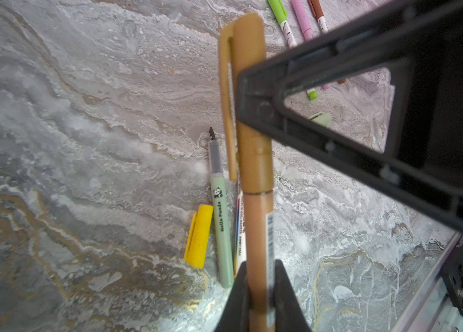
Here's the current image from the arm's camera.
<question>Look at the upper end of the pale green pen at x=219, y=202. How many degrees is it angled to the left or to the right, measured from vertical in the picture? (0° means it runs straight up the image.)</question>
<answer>To the left by 5 deg.</answer>
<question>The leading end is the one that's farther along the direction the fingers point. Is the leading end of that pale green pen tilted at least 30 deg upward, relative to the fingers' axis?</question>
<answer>Yes.</answer>
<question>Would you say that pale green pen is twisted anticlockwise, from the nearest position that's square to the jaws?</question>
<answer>Yes.</answer>
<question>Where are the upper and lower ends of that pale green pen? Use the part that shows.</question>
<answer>x=212, y=127 and x=227, y=288</answer>
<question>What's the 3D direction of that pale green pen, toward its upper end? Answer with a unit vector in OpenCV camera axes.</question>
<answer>(-0.11, -0.97, 0.20)</answer>
